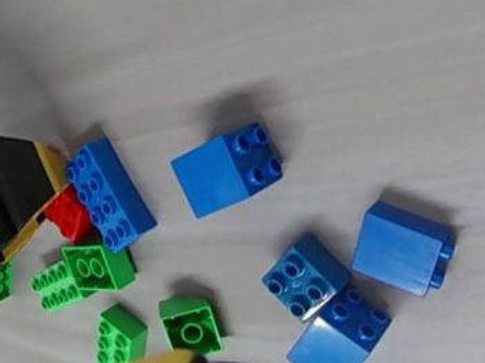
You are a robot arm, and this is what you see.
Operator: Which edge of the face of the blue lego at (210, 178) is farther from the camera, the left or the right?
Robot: left
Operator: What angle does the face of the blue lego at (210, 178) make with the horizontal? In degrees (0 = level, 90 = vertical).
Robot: 0 degrees
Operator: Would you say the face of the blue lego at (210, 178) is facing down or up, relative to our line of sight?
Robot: down
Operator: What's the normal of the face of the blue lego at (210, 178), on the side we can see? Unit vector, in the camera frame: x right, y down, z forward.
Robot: [-0.55, 0.30, -0.78]
